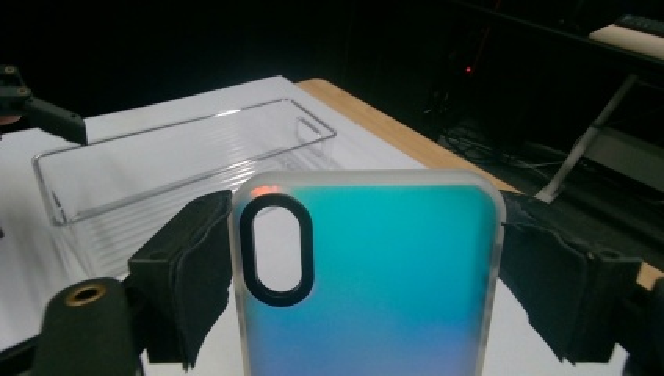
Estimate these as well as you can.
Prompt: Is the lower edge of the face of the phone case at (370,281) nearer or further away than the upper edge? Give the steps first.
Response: Normal (right, down, forward): x=-0.02, y=0.26, z=-0.97
Result: further away

